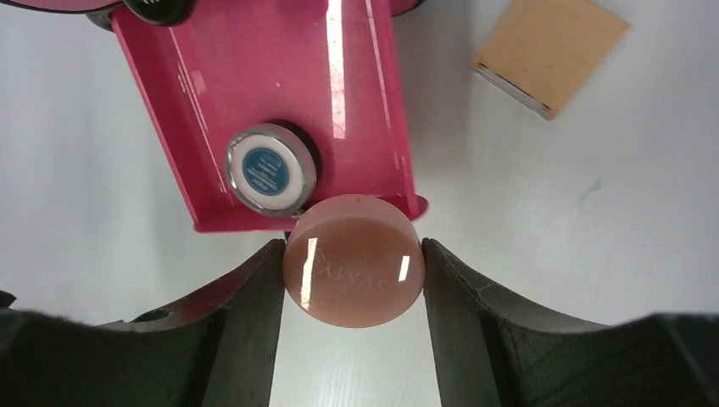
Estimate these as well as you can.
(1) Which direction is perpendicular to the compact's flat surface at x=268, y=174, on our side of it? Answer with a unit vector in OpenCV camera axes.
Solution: [-0.29, 0.42, -0.86]
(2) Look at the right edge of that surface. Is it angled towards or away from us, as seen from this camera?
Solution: towards
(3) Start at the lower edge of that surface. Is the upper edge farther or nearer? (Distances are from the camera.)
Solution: nearer
